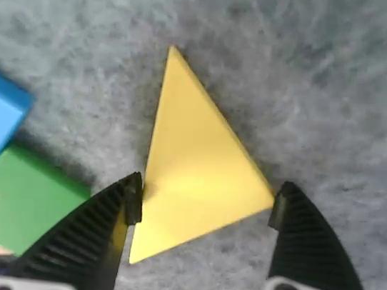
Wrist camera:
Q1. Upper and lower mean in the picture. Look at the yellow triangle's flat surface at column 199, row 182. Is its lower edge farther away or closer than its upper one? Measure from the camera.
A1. farther away

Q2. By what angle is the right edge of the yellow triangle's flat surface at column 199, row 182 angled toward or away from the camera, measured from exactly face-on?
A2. away by 5 deg

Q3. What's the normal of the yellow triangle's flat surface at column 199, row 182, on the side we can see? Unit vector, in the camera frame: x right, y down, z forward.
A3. [0.06, 0.56, -0.83]

